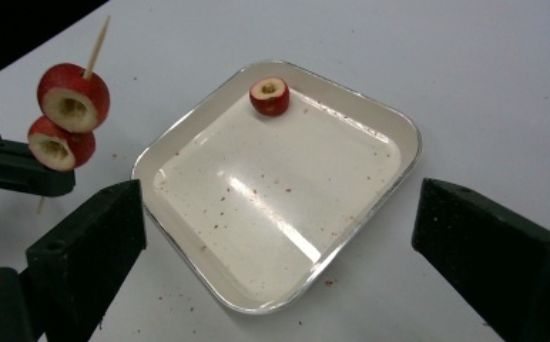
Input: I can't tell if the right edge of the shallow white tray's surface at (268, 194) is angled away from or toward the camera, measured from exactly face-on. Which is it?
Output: Toward
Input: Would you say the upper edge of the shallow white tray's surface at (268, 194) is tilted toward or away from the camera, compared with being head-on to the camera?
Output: Away
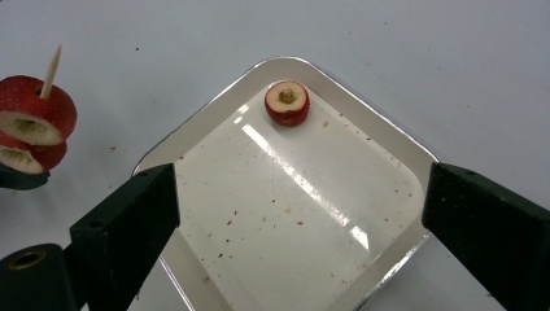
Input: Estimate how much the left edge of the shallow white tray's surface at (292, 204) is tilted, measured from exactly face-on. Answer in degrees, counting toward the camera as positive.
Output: -7
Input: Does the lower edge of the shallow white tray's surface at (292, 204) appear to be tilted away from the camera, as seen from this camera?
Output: No
